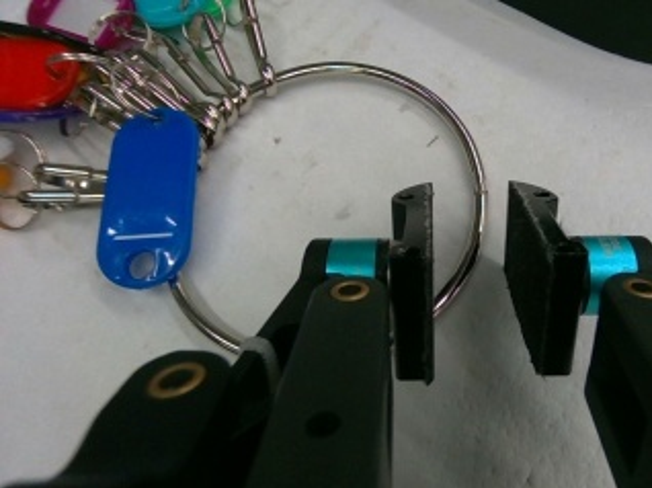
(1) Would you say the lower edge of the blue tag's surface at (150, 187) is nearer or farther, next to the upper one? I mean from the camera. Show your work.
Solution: Normal (right, down, forward): [-0.16, -0.32, -0.93]
Result: nearer
